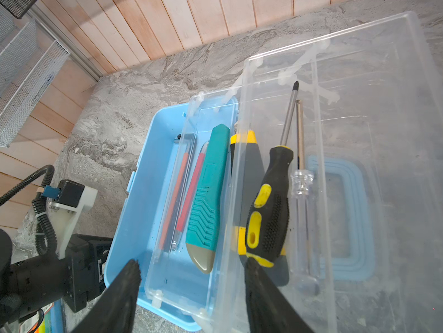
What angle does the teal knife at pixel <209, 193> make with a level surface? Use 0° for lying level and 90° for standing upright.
2 degrees
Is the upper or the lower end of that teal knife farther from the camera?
upper
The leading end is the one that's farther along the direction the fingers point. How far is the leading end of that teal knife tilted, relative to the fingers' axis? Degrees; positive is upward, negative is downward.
39
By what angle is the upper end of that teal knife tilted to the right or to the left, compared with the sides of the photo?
11 degrees right
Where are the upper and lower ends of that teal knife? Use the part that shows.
<222, 124> and <193, 270>
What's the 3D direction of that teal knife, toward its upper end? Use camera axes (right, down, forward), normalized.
x=0.17, y=-0.89, z=0.42
